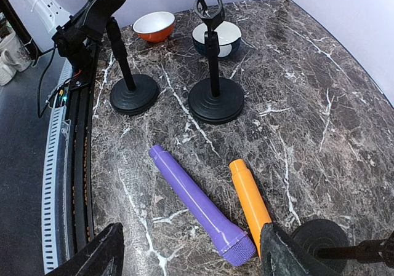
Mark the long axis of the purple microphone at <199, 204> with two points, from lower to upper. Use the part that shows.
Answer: <247, 260> and <153, 146>
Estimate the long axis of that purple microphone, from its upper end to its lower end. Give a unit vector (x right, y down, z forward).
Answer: (0.60, 0.61, -0.51)
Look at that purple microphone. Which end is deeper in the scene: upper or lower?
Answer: Upper.
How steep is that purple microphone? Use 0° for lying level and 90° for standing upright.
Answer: 6°.
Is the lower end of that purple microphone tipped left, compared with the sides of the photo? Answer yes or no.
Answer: No.
